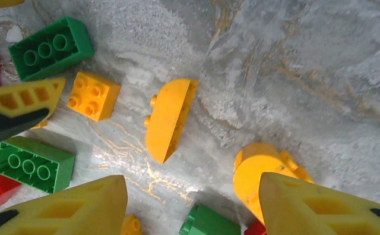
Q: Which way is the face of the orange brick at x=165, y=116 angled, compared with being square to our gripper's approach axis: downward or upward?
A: Upward
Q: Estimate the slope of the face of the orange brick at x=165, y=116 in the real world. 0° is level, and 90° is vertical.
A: 1 degree
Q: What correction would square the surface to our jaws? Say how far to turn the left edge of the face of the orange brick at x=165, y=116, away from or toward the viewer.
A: Turn it toward the viewer by 13 degrees
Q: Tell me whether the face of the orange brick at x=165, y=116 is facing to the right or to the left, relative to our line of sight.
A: To the left
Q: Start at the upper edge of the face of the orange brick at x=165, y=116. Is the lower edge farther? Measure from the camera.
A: Yes
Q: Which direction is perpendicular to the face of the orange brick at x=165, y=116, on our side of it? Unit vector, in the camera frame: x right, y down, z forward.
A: x=-0.23, y=0.17, z=-0.96
